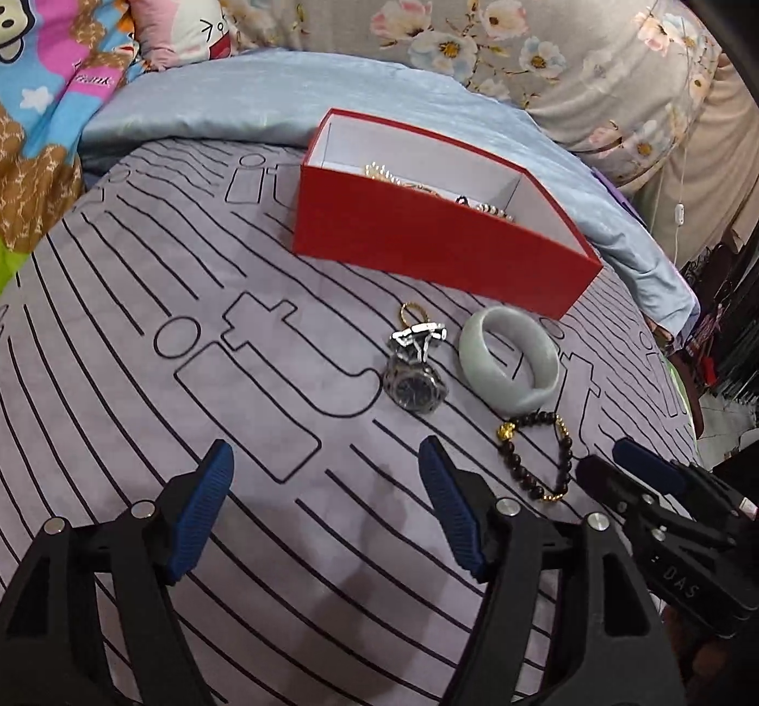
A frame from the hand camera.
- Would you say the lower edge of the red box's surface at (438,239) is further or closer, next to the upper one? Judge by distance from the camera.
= Further
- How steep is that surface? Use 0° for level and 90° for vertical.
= 89 degrees
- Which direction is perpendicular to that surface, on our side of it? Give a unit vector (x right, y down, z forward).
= (-0.02, 0.82, -0.57)
